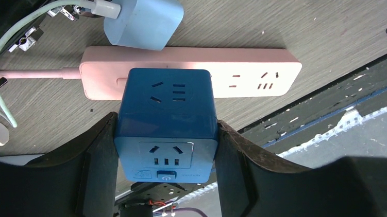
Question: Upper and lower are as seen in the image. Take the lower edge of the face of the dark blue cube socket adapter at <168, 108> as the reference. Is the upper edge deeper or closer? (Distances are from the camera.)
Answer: Deeper.

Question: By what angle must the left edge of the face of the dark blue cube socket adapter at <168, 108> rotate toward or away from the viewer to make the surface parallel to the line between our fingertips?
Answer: 0°.

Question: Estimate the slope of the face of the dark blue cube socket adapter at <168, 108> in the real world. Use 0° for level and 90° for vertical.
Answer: 87°.

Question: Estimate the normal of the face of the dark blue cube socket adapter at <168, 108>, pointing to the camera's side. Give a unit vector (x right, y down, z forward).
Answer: [0.07, -0.64, -0.77]

